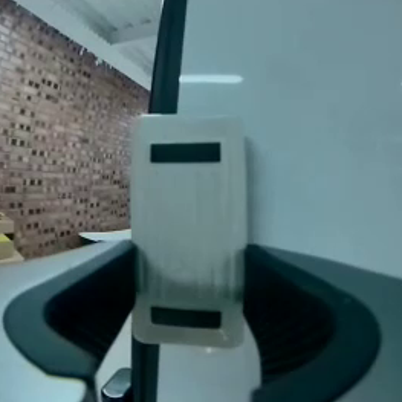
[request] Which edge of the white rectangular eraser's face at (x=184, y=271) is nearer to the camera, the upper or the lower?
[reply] The upper edge.
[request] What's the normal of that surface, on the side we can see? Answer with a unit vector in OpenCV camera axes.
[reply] x=-0.03, y=0.18, z=-0.98
